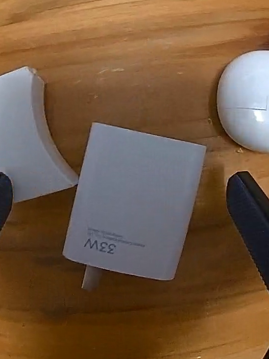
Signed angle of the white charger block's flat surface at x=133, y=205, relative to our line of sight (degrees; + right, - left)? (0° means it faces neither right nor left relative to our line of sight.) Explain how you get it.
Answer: Normal (right, down, forward): x=0.01, y=0.08, z=-1.00
Result: 0
